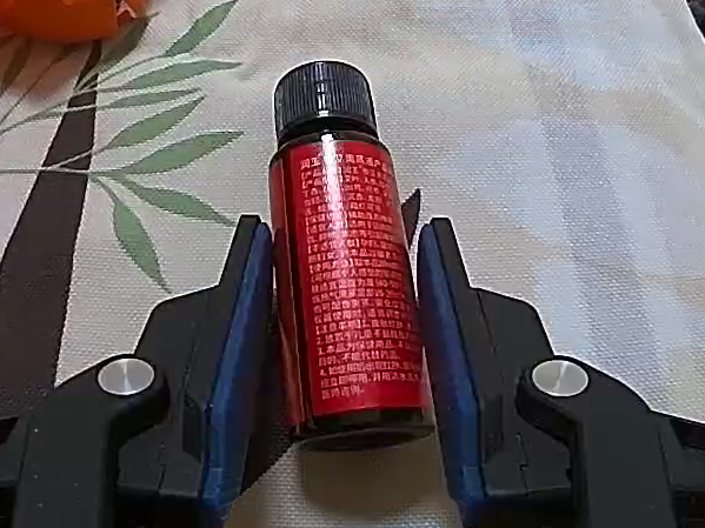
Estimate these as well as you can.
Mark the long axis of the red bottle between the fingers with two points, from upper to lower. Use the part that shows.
column 319, row 61 and column 363, row 447

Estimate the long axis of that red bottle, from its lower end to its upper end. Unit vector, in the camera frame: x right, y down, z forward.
(-0.11, -0.90, 0.42)

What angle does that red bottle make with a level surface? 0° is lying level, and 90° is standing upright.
1 degree

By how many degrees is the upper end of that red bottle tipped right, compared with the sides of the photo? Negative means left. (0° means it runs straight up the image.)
-6

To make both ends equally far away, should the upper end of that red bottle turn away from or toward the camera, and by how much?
turn it toward the camera by 27 degrees

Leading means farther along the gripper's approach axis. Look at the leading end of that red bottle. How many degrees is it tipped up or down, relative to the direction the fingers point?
up by 34 degrees

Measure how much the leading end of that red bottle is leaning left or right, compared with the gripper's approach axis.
left by 7 degrees

